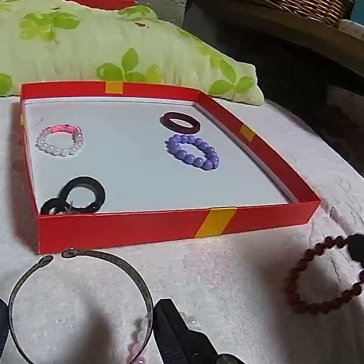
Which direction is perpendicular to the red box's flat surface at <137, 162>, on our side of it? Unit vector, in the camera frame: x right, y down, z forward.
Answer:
x=0.29, y=-0.79, z=-0.54
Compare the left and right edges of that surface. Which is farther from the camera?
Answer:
Right
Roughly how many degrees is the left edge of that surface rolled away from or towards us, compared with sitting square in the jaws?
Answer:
3° towards
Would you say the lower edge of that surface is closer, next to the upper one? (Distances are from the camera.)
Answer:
Yes
